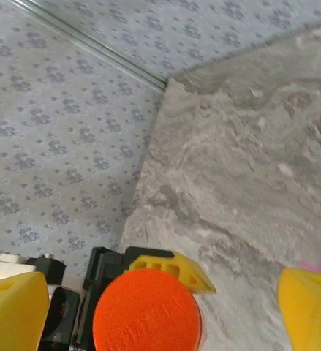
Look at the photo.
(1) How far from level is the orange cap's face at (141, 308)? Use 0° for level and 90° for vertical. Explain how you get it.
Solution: Normal (right, down, forward): (-0.08, -0.42, -0.91)
Up: (-0.77, -0.29, -0.56)
Result: 46°
